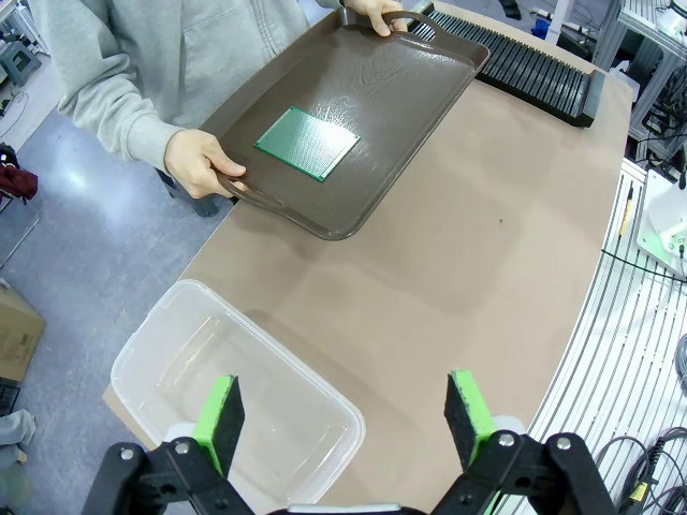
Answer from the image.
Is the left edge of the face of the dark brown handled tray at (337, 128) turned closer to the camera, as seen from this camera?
no
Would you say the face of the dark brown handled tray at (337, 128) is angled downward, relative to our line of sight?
no
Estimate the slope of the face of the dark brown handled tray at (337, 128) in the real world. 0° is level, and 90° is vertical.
4°
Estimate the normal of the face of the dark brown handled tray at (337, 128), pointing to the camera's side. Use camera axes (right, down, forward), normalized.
x=-0.16, y=-0.39, z=-0.91
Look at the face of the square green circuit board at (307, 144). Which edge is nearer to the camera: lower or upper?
the lower edge
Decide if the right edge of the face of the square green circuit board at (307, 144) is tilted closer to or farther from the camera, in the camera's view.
closer to the camera
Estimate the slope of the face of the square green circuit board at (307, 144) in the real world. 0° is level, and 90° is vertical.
4°
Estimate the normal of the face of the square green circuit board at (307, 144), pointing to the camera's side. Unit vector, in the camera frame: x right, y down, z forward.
x=-0.14, y=-0.40, z=-0.91
